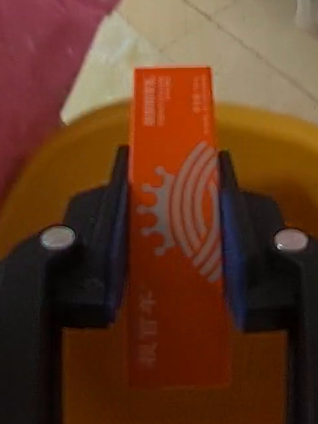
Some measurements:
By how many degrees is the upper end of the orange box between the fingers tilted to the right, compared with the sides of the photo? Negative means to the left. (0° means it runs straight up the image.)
-3
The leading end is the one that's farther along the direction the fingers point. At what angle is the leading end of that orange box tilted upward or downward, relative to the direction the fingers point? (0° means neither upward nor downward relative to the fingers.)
42 degrees up.
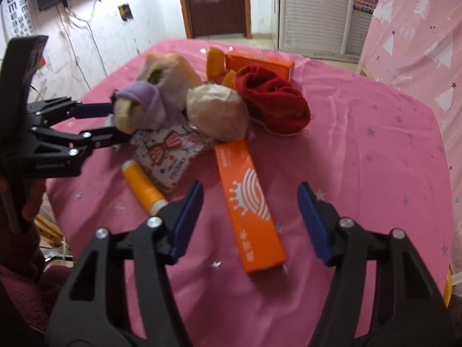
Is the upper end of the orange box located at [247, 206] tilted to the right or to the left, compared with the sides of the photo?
Left.
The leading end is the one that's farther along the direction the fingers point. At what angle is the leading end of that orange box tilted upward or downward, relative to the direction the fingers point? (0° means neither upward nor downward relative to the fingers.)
34 degrees up.
